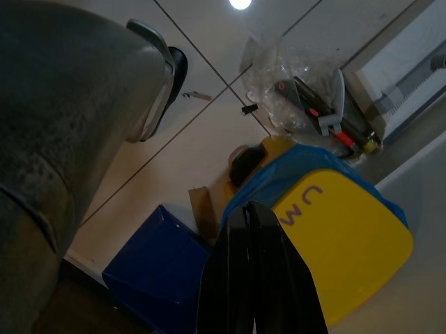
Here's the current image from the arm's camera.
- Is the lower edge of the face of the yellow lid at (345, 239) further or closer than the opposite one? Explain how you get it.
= Normal (right, down, forward): x=0.04, y=0.35, z=-0.93
Result: Further
